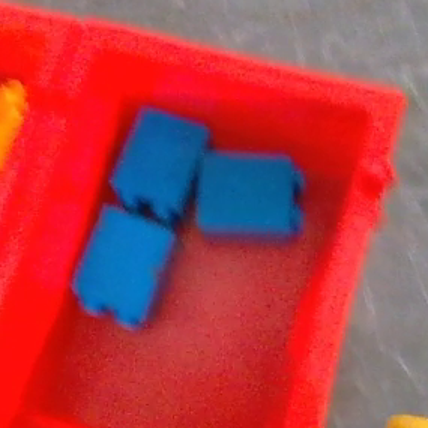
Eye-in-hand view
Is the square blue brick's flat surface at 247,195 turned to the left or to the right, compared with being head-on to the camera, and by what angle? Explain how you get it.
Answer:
Normal (right, down, forward): (-0.11, -0.23, -0.97)
Result: 3 degrees left.
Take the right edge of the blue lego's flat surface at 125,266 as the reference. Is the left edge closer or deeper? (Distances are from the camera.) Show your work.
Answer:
Normal (right, down, forward): (-0.09, -0.18, -0.98)
Result: Deeper.
